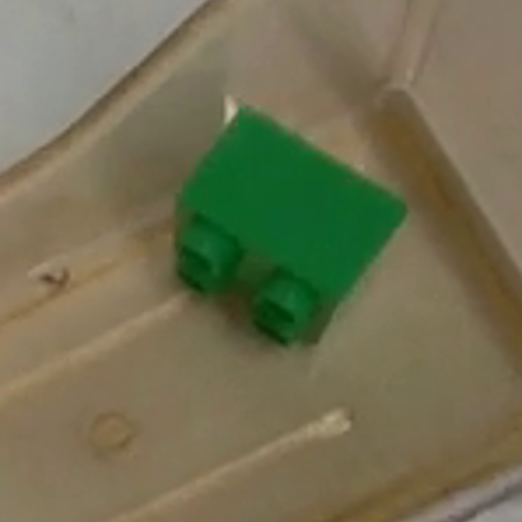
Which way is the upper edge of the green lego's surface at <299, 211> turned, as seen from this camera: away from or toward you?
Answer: Away from me.
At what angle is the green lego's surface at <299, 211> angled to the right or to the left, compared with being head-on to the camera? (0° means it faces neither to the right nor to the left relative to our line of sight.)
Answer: To the right by 8°.
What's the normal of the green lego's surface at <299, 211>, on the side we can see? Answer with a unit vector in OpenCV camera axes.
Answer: [0.10, -0.30, -0.95]
